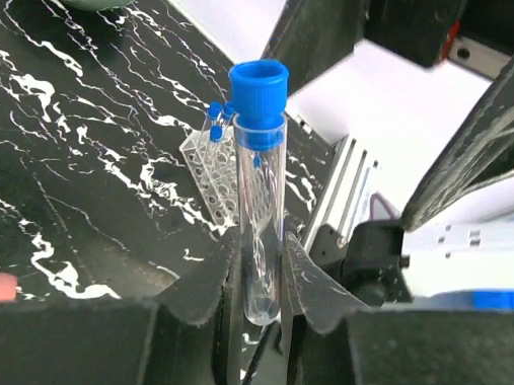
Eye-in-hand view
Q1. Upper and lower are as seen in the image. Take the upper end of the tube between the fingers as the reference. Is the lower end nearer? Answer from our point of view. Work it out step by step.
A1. Ends: lower (262, 325); upper (259, 60)
Axis, upper to lower (right, down, forward): (0.01, 0.79, 0.61)
Result: no

